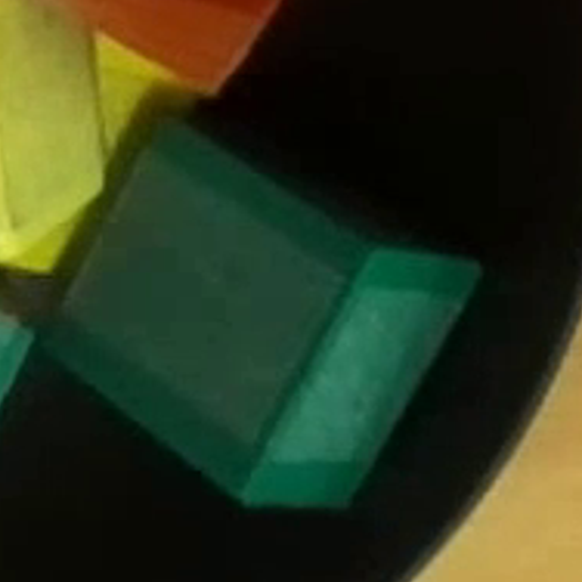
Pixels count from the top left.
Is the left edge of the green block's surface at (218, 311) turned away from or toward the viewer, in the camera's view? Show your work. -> Normal (right, down, forward): (-0.53, -0.04, -0.85)
Result: Away from the viewer
